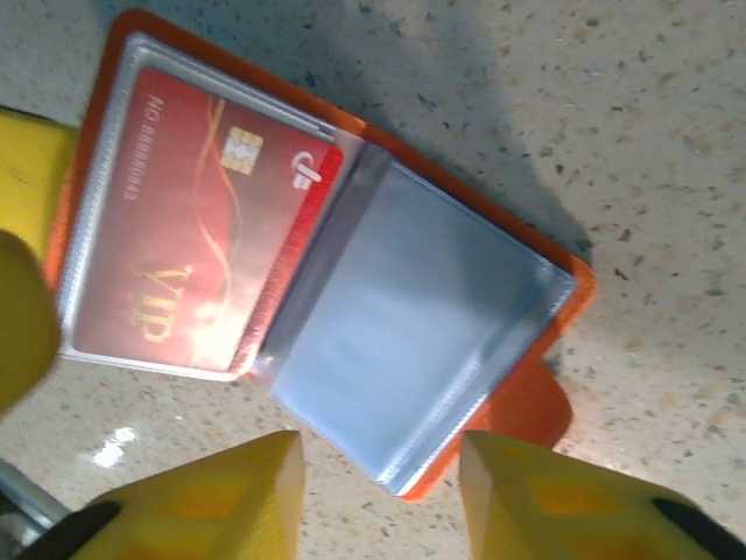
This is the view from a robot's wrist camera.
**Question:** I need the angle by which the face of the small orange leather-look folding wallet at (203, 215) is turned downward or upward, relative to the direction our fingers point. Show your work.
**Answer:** Normal (right, down, forward): x=0.32, y=0.53, z=-0.79
Fingers: x=0.01, y=-0.43, z=0.90
Result: 9° downward

